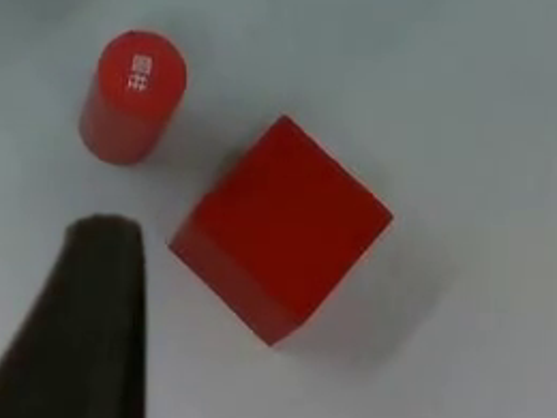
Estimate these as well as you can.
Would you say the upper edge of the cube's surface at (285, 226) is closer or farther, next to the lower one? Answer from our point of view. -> farther
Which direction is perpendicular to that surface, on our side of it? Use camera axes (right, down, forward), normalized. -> x=0.22, y=-0.22, z=-0.95
